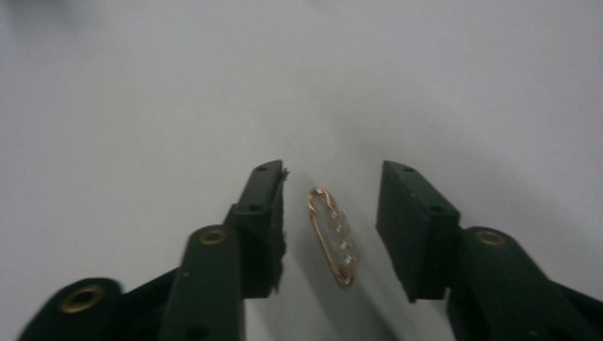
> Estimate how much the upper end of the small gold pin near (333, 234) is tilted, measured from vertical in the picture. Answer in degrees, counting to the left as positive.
22
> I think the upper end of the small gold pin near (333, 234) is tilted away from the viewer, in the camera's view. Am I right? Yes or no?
Yes
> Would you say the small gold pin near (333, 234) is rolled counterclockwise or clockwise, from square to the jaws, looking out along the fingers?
Counterclockwise
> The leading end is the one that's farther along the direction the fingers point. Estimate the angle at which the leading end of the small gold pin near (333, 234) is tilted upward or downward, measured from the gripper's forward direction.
Upward by 43°
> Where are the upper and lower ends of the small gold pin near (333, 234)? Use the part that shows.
(314, 188) and (353, 284)
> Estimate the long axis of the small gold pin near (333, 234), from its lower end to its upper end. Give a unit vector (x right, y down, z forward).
[-0.33, -0.83, 0.45]
